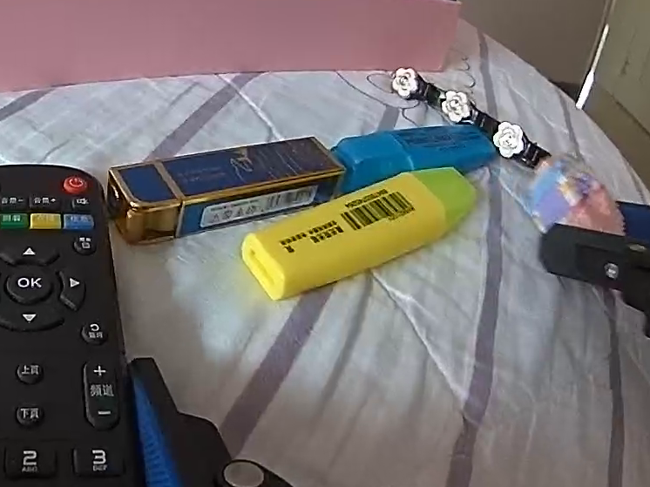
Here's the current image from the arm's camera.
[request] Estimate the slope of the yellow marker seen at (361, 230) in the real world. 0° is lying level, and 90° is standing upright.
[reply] 3°.
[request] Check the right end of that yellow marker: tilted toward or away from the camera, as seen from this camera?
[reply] Away.
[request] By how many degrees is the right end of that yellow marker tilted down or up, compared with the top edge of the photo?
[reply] 22° up.
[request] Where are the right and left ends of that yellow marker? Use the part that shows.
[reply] (471, 183) and (247, 273)
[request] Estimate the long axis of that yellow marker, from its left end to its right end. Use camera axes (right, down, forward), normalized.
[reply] [0.75, -0.27, 0.60]
